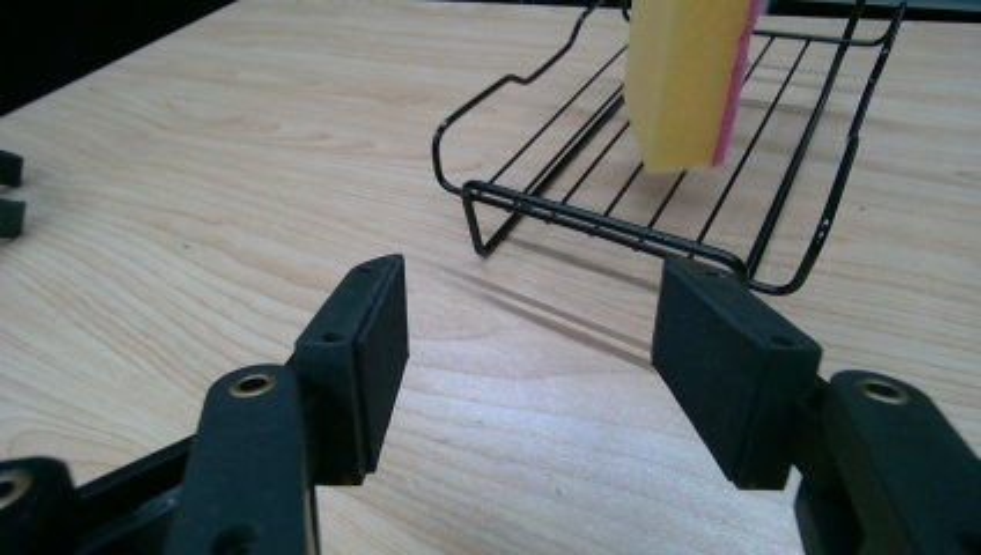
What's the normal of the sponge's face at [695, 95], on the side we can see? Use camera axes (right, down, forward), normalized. [-0.12, 0.72, -0.68]
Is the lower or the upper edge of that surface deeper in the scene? Lower.
